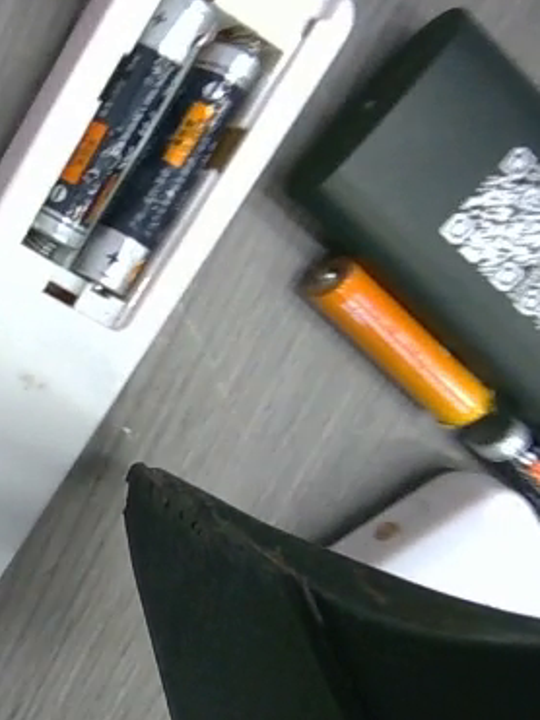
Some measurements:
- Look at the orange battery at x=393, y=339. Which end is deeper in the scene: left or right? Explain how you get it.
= Ends: right x=477, y=420; left x=315, y=265
Axis, left to right (right, down, forward): (0.62, 0.60, 0.51)
Result: right
